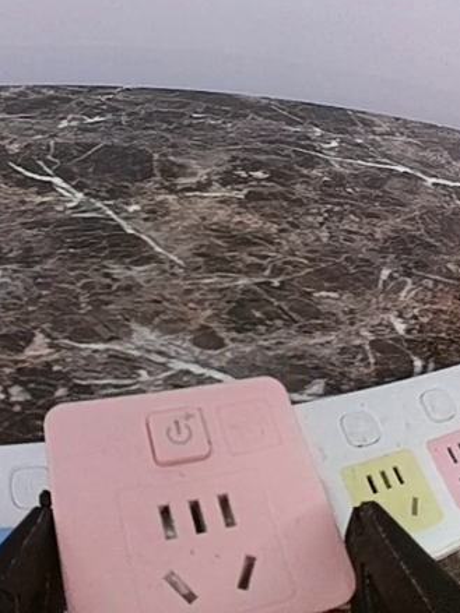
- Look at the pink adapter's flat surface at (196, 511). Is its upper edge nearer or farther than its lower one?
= Farther.
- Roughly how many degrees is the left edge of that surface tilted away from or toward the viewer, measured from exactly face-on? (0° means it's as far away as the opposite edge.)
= Toward by 6 deg.
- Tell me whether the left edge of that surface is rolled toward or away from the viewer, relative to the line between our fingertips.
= Toward.
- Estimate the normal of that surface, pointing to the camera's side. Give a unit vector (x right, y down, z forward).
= x=0.16, y=-0.67, z=-0.72
